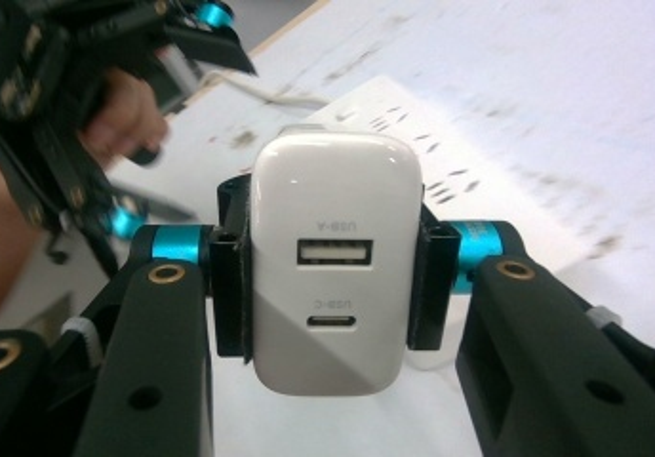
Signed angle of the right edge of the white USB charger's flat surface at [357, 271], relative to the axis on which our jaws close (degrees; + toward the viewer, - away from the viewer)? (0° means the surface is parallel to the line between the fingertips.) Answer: 3
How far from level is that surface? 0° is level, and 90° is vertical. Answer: 60°
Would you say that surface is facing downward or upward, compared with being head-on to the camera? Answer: down
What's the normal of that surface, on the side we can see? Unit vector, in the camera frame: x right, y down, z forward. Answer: (0.05, 0.23, -0.97)
